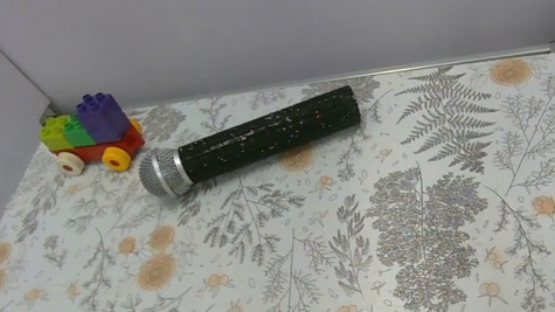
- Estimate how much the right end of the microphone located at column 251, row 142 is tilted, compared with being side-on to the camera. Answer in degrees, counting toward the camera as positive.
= 4
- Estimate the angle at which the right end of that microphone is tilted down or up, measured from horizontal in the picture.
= up by 21 deg
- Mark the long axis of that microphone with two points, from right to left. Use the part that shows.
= column 356, row 102 and column 142, row 183
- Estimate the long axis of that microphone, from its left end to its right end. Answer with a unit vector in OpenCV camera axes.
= x=0.93, y=-0.36, z=-0.03
